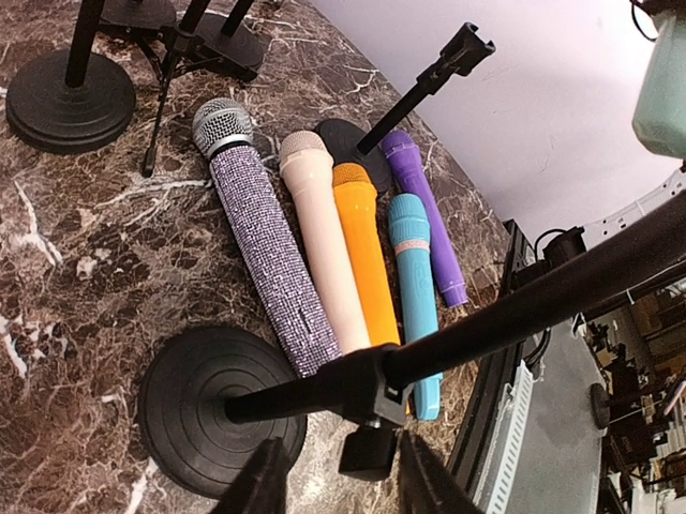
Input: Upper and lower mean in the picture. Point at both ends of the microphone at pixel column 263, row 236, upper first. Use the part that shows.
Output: column 209, row 101 and column 322, row 370
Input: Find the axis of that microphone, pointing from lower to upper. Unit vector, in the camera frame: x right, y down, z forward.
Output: x=-0.42, y=-0.90, z=0.12
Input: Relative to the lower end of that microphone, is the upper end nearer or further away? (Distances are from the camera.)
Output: Further away
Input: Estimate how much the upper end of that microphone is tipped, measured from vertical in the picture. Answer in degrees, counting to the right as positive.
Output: -23
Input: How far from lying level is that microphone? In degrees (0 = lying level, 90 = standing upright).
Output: 3°
